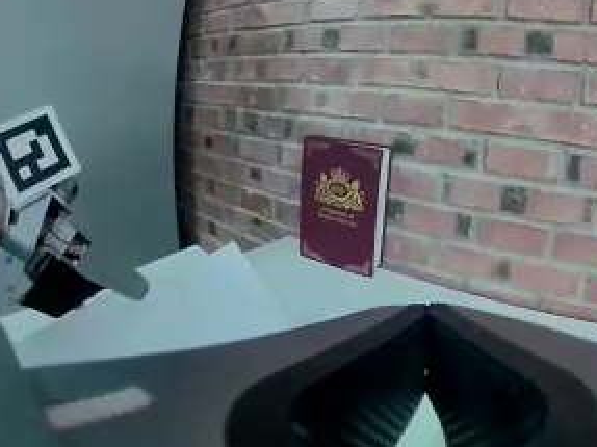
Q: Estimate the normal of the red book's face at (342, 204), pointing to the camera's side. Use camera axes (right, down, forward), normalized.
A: x=-0.65, y=0.26, z=-0.71
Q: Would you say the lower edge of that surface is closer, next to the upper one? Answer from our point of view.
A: no
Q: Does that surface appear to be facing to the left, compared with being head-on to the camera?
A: yes
